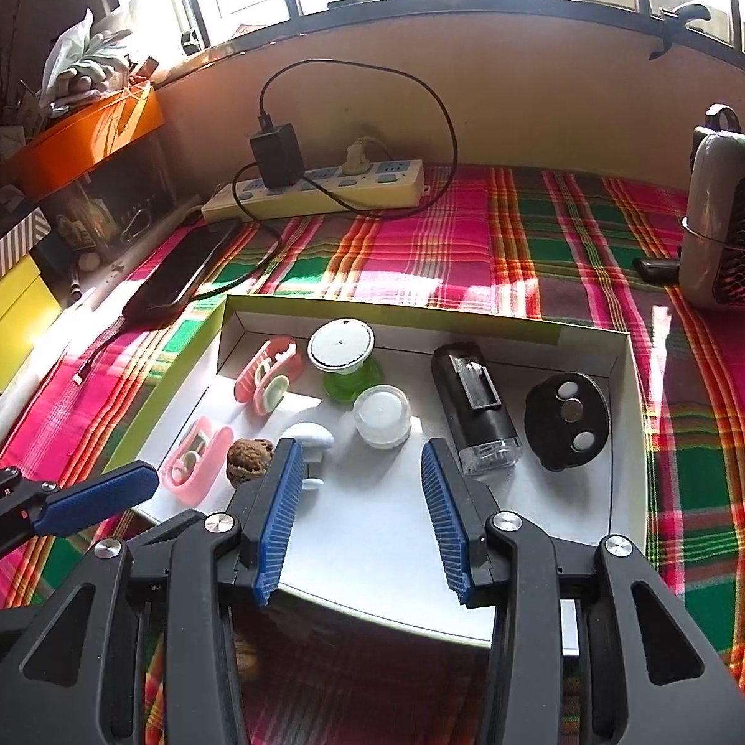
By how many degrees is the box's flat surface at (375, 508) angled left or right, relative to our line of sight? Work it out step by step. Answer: Normal (right, down, forward): x=-0.16, y=-0.61, z=-0.77
Result: Left by 9 degrees.
